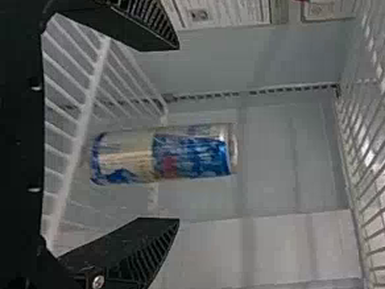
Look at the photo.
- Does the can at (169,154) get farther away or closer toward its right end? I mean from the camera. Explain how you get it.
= Ends: right (236,148); left (90,161)
Axis, left to right (right, down, forward): [0.95, -0.08, -0.31]
Result: closer
